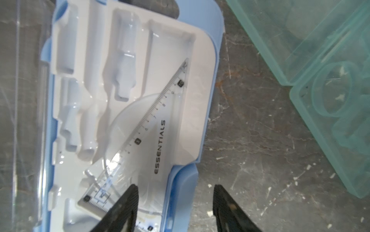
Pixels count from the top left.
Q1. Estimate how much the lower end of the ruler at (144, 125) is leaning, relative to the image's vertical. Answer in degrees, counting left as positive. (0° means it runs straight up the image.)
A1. 35

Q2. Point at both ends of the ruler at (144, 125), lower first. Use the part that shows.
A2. (85, 209) and (190, 60)

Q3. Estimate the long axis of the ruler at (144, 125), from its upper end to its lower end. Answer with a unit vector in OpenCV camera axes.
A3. [-0.62, 0.78, 0.06]

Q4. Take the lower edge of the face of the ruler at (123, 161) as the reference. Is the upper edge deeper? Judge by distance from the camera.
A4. No.

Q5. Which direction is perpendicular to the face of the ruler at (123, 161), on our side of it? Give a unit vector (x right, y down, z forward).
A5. [0.11, 0.17, -0.98]

